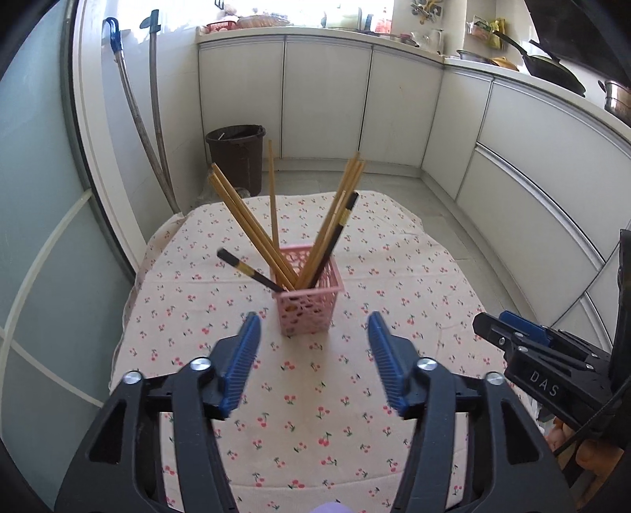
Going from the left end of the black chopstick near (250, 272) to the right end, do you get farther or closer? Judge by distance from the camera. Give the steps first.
Ends: right (284, 293); left (217, 250)
Axis, left to right (right, down, forward): x=0.44, y=0.44, z=0.78
Result: Farther.
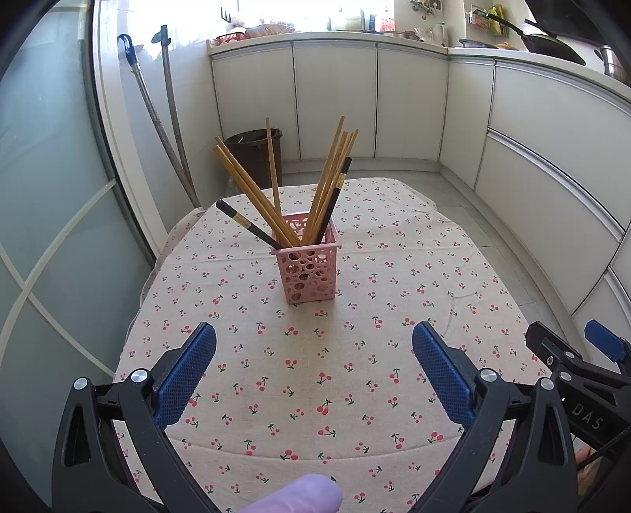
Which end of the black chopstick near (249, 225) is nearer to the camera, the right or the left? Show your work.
Ends: left (216, 201); right (282, 249)
Axis, right to left (right, down, forward): x=-0.56, y=-0.45, z=-0.70
Result: The left end.
